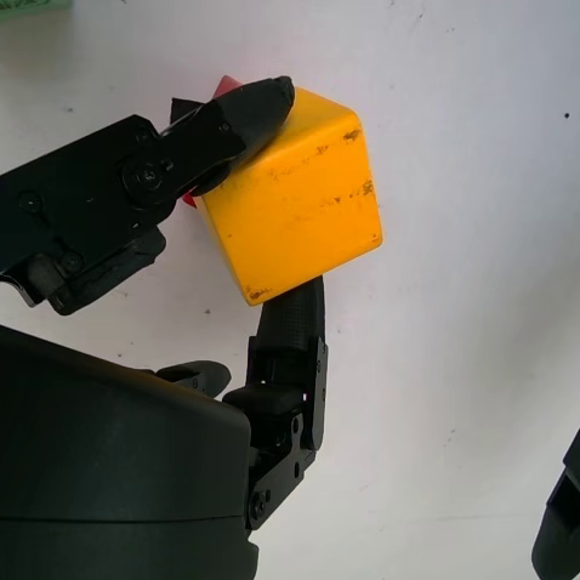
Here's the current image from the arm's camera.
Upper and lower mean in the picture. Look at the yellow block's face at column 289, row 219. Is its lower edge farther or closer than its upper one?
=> farther
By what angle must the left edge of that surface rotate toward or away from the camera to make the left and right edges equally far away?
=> turn it 31° away from the camera
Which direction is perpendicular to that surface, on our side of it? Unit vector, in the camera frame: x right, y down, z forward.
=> (0.50, 0.35, -0.79)
